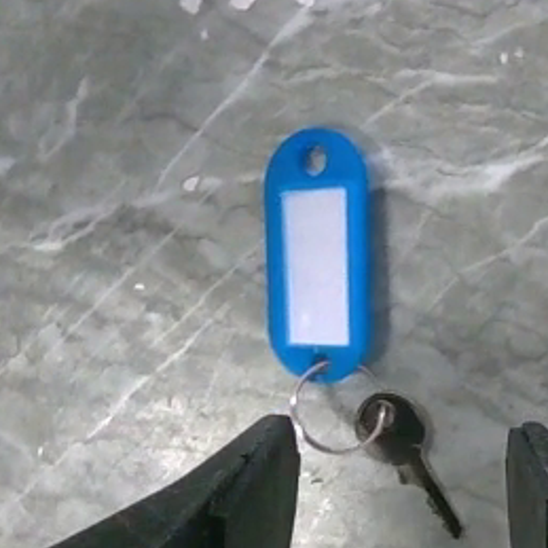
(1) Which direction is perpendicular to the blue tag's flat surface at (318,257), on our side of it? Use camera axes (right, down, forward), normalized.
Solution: [-0.46, 0.03, -0.89]
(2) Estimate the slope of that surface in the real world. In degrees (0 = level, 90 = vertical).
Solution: 4 degrees.
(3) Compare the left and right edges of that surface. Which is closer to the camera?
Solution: Right.
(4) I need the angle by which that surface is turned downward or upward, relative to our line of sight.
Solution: Down by 1 degree.
